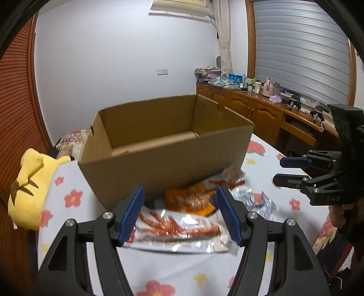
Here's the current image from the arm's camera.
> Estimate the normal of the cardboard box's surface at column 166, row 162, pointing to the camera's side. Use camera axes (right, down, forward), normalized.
[0.40, 0.55, -0.73]
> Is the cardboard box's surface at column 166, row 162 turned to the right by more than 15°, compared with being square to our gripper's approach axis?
yes
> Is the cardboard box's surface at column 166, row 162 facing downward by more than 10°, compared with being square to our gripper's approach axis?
yes
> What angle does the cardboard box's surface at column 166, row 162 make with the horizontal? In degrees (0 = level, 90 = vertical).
88°
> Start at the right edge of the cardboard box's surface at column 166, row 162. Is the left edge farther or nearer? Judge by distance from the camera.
nearer
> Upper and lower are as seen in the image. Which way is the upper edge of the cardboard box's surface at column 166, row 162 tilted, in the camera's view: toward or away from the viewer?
toward
